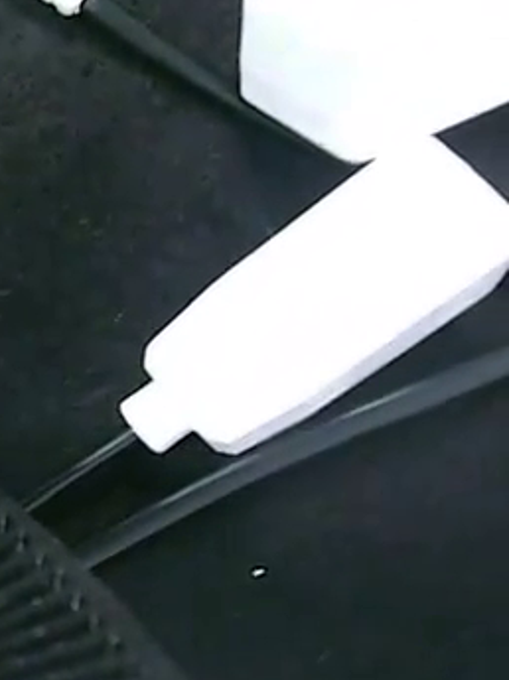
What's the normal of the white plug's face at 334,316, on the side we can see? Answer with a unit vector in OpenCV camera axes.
[0.05, -0.05, -1.00]

